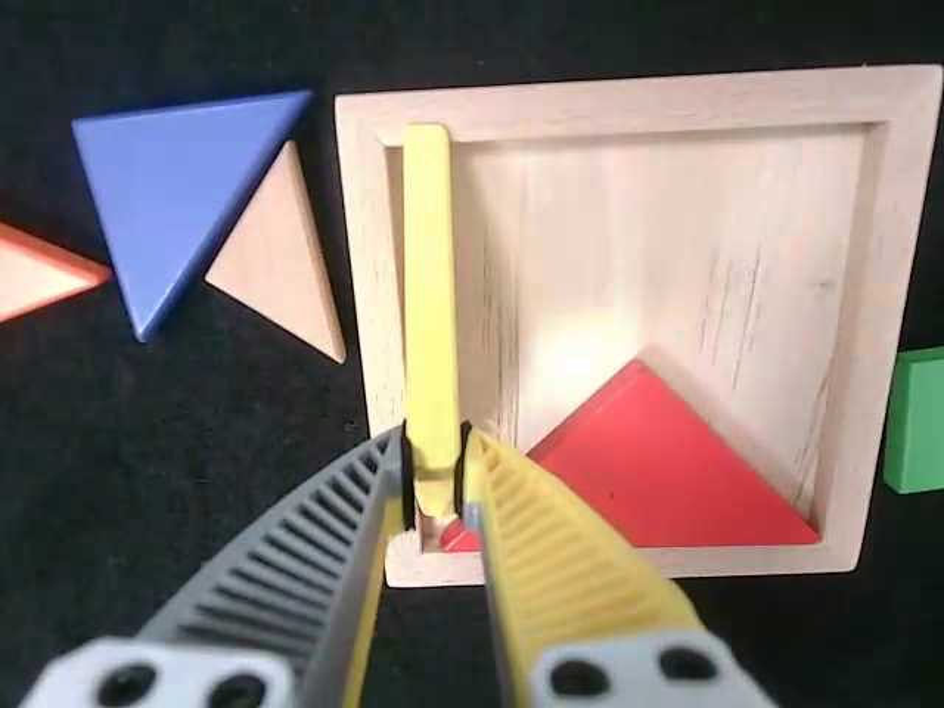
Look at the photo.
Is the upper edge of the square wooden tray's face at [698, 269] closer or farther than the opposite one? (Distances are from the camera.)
Closer.
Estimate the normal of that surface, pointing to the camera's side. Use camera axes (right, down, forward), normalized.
x=0.00, y=0.39, z=-0.92
